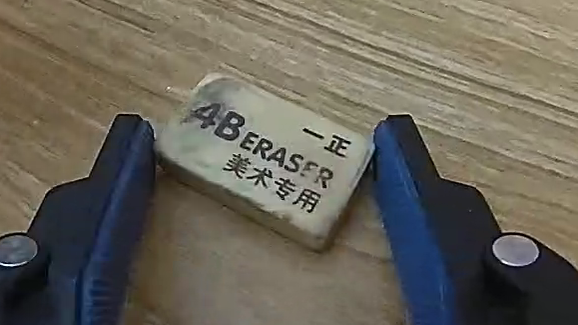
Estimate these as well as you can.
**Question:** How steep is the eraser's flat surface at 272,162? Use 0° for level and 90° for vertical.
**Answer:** 9°

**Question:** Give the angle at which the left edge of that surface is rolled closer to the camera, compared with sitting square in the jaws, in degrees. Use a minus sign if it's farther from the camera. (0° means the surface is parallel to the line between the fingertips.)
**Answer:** -4

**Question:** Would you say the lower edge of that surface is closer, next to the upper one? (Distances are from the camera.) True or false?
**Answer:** true

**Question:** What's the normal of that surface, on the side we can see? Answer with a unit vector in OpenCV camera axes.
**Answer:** (-0.02, -0.30, -0.95)

